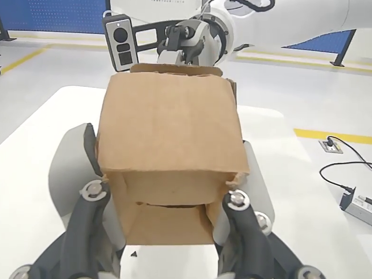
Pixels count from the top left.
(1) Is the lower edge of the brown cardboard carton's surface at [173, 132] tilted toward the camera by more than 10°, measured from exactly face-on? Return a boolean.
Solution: true
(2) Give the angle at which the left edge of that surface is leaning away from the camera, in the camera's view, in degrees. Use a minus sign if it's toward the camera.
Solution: -3
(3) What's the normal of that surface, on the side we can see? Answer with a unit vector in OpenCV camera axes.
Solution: [0.09, -0.47, -0.88]
